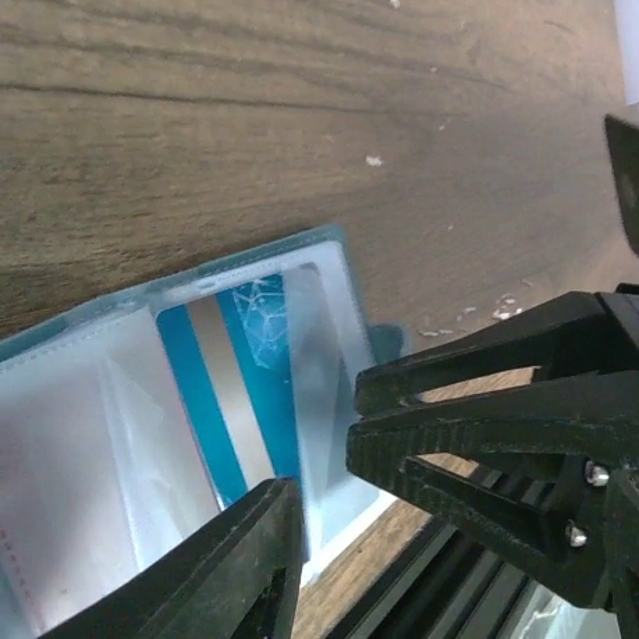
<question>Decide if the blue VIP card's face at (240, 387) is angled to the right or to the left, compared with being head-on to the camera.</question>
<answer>Right.</answer>
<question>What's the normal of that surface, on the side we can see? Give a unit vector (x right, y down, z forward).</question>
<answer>[0.71, -0.05, -0.70]</answer>
